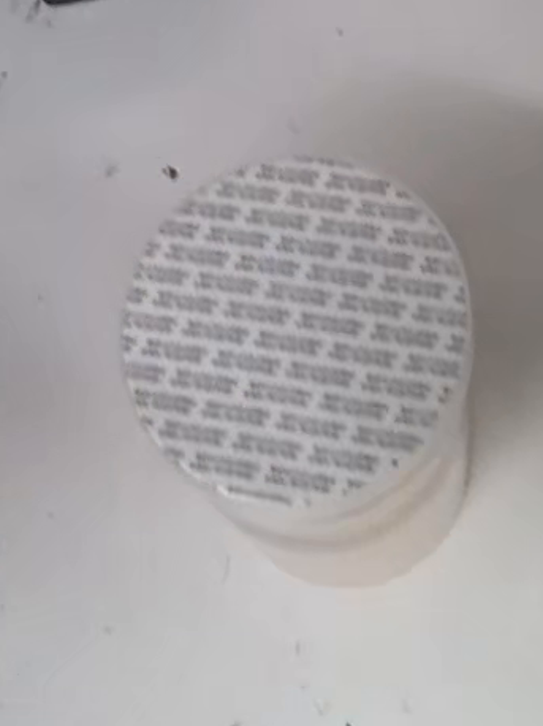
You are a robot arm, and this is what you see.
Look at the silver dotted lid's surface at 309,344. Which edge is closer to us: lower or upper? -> The lower edge.
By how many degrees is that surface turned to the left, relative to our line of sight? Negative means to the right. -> 9
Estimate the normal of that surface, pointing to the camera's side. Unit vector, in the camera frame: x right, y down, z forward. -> [-0.18, -0.33, -0.93]
